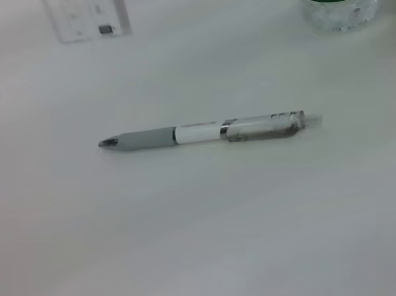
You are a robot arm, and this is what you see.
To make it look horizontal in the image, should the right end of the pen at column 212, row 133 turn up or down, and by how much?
Turn it down by 6 degrees.
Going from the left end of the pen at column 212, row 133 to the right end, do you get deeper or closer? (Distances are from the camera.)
Closer.
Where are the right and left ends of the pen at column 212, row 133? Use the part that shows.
column 321, row 122 and column 98, row 144
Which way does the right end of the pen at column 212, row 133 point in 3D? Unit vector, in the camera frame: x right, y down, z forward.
[0.94, -0.09, -0.33]
